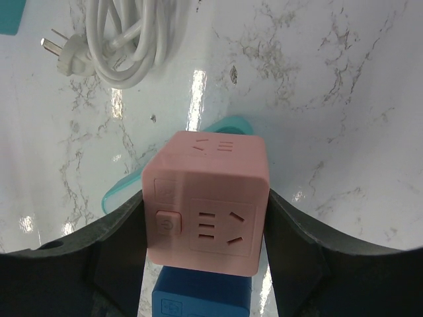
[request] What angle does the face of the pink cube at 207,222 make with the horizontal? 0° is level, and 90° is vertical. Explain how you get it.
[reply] Normal (right, down, forward): x=-0.09, y=0.37, z=-0.92
Up: x=-0.35, y=0.32, z=-0.88
Result: 15°
